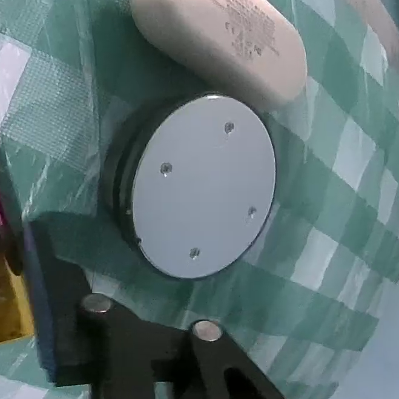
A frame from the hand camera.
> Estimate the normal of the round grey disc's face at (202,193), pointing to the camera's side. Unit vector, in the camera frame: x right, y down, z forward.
x=0.55, y=0.25, z=-0.80
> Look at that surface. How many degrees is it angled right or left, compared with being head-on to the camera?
Right by 35°.
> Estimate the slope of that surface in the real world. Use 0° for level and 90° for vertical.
0°.
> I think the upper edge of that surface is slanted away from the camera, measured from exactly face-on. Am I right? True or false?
False.
